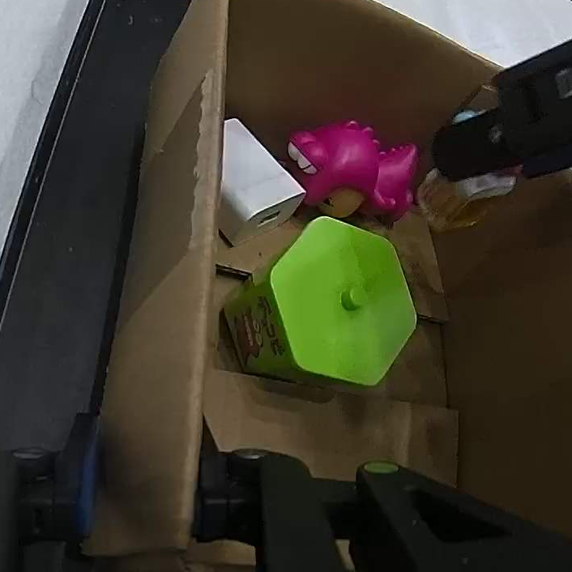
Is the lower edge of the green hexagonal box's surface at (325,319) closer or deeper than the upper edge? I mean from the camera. closer
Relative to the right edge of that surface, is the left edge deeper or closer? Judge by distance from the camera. closer
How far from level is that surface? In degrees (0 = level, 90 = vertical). 7°
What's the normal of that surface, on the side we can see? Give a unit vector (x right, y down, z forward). [0.46, -0.25, -0.85]
